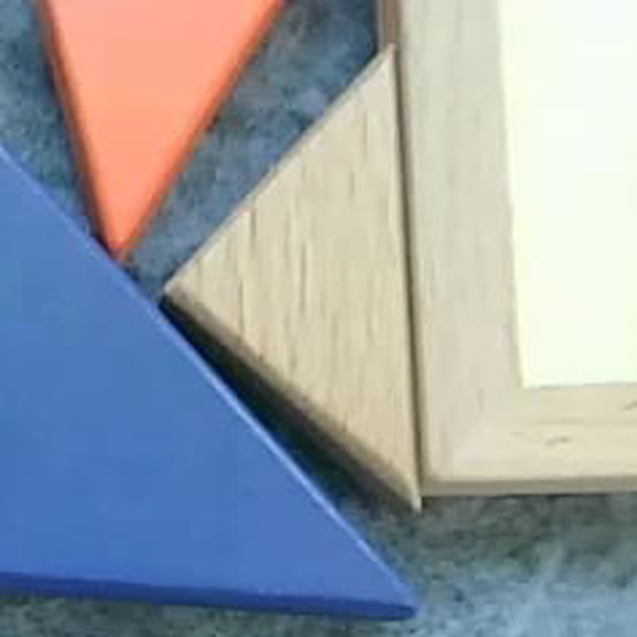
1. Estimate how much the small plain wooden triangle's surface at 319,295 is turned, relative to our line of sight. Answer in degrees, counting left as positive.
-15
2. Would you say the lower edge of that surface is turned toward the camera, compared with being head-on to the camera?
Yes
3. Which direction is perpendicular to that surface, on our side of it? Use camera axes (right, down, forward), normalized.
x=0.25, y=-0.31, z=-0.92
